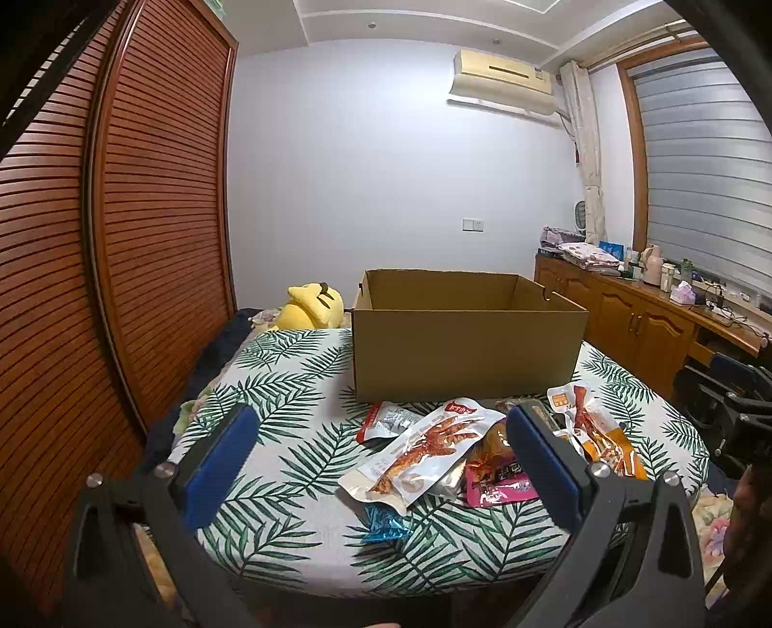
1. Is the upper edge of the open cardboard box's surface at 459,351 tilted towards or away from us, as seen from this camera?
towards
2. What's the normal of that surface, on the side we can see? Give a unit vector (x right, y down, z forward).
[0.02, 0.37, -0.93]
